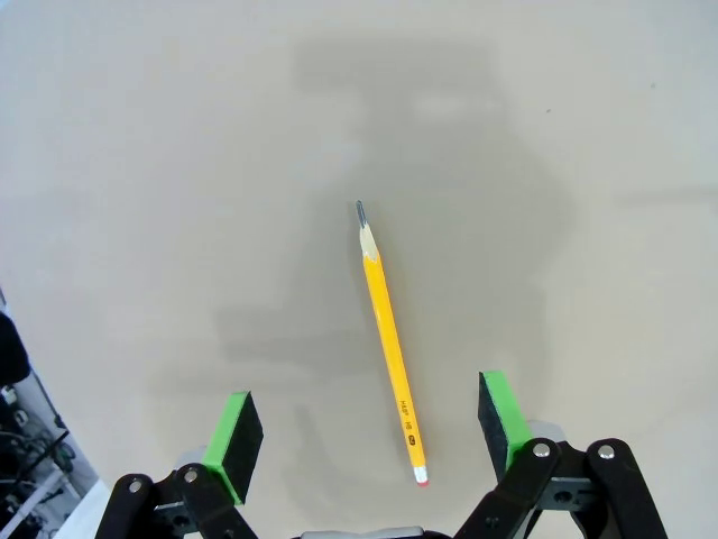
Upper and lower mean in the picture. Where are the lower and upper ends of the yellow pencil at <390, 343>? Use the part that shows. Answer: <423, 486> and <356, 201>
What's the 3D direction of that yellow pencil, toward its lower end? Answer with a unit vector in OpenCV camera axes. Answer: x=0.23, y=0.93, z=0.27
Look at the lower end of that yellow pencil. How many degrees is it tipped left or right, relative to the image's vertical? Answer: right by 13 degrees
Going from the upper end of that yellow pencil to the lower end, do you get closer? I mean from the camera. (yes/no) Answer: no
